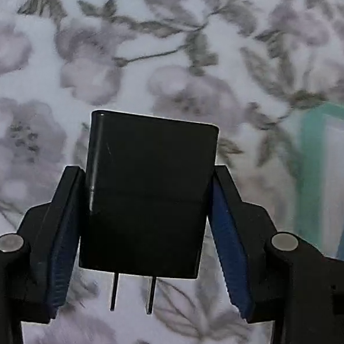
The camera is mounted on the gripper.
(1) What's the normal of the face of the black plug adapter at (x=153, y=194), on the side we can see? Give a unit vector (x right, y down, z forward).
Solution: [0.18, -0.06, -0.98]
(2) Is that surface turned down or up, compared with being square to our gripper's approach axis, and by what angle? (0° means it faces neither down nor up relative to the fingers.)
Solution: Up by 33 degrees.
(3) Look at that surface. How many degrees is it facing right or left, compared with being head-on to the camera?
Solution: Right by 7 degrees.
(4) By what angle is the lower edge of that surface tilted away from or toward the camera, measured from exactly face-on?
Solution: 0 degrees.
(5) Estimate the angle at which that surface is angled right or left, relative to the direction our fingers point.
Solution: Right by 6 degrees.
